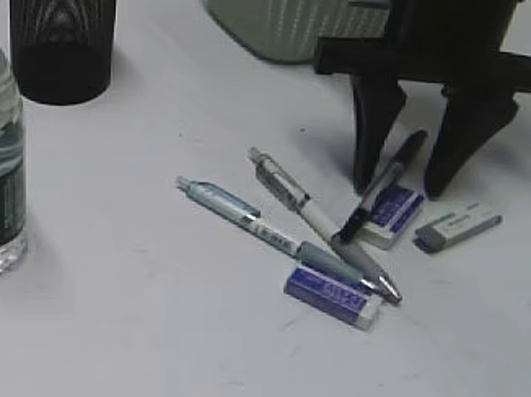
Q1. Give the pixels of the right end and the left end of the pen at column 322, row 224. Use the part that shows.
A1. column 401, row 301 and column 247, row 152

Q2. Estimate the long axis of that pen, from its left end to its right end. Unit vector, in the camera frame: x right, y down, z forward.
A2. [0.57, 0.60, -0.56]

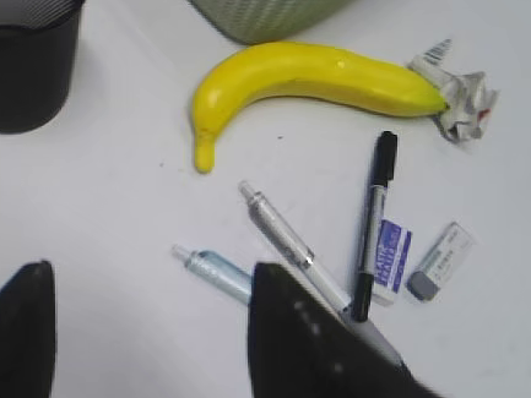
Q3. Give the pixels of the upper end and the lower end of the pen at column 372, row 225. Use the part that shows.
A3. column 387, row 131 and column 357, row 321

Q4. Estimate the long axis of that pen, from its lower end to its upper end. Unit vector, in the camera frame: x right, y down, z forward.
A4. [0.23, -0.81, 0.54]

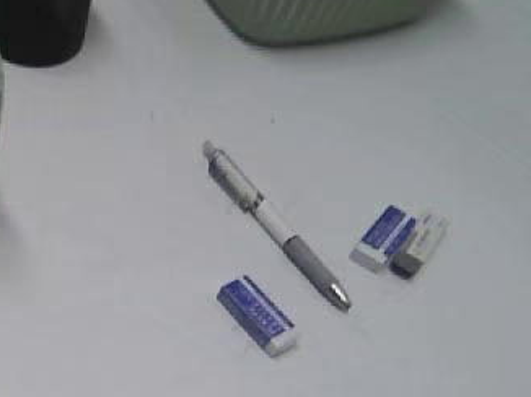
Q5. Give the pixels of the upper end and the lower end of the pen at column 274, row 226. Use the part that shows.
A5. column 202, row 145 and column 349, row 308

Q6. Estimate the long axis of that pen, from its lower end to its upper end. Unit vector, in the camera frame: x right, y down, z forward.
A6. [-0.60, -0.67, 0.44]

